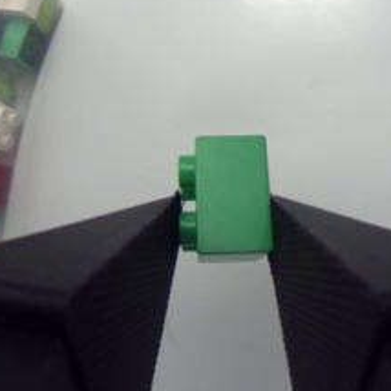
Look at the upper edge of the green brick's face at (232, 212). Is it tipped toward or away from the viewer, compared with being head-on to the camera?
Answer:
Away from the viewer
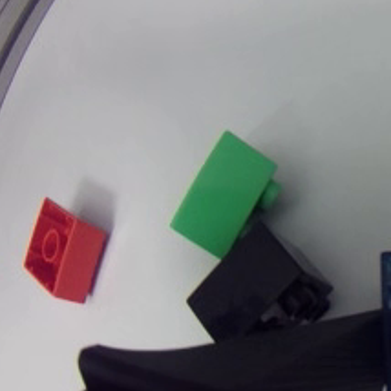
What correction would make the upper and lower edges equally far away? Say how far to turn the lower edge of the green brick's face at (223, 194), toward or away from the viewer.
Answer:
Turn it 6 deg away from the viewer
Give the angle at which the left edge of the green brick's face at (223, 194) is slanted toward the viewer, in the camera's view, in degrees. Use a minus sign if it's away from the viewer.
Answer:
-2
